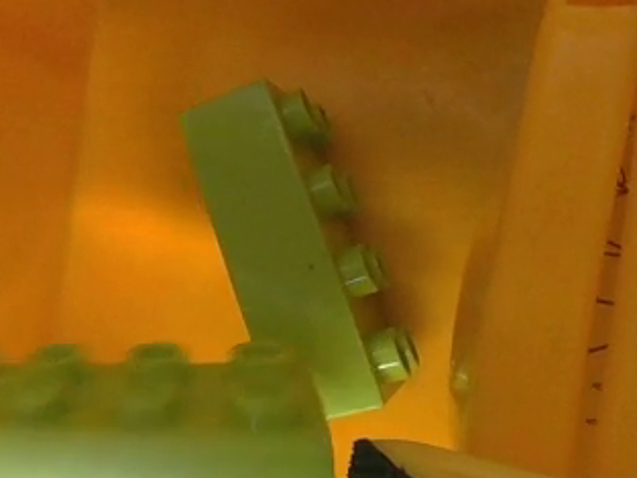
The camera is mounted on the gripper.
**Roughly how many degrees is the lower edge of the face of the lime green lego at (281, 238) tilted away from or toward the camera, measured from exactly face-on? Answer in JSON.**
{"direction": "toward", "degrees": 1}

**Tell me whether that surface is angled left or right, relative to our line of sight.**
Left

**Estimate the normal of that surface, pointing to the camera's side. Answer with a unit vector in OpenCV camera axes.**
[-0.22, -0.01, -0.97]

